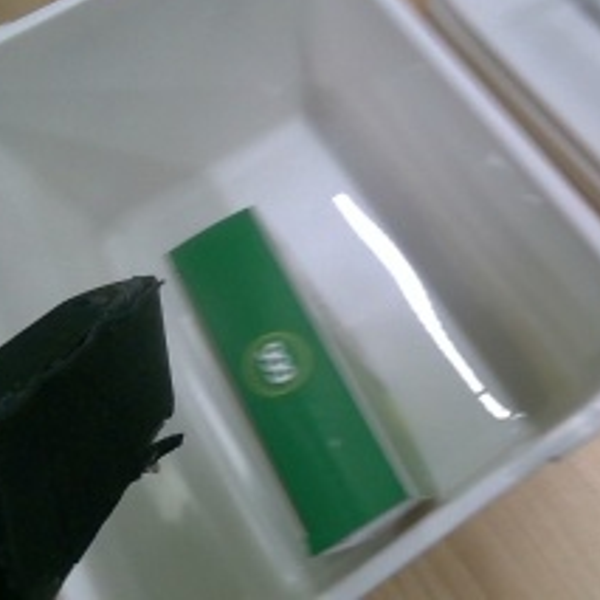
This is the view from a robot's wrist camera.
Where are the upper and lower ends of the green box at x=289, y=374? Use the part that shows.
x=212, y=225 and x=368, y=527
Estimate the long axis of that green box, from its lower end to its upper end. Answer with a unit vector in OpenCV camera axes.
x=-0.45, y=-0.83, z=0.33
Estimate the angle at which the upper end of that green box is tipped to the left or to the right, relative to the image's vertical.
27 degrees left
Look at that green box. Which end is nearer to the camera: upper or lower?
lower
